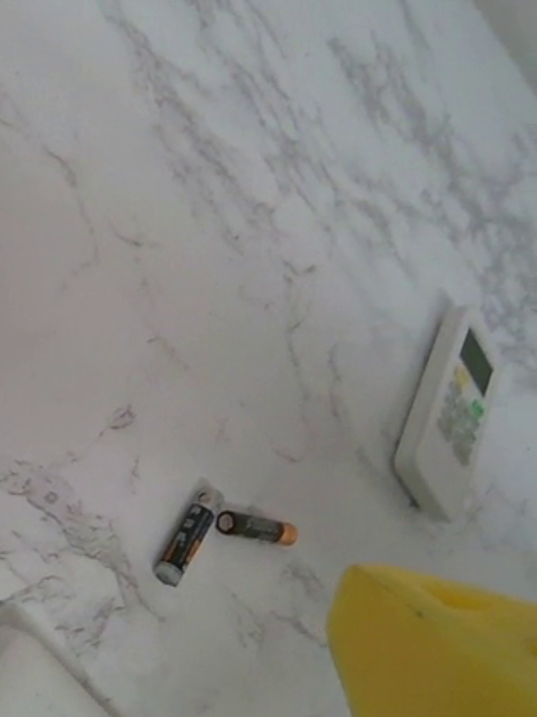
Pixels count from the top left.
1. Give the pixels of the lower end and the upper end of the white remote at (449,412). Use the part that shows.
(424,514) and (474,307)
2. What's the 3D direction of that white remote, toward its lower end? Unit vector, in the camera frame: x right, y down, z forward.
x=-0.28, y=0.77, z=-0.57
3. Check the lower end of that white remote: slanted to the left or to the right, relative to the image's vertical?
left
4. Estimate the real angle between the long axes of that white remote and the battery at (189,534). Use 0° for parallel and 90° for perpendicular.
10 deg
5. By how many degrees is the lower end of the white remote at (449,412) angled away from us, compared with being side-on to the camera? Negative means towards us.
-35
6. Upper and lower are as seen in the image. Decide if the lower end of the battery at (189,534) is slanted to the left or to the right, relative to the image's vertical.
left
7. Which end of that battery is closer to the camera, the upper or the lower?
lower
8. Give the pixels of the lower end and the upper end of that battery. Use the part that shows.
(162,581) and (215,487)
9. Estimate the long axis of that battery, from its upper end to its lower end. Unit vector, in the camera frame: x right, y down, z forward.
x=-0.34, y=0.65, z=-0.68
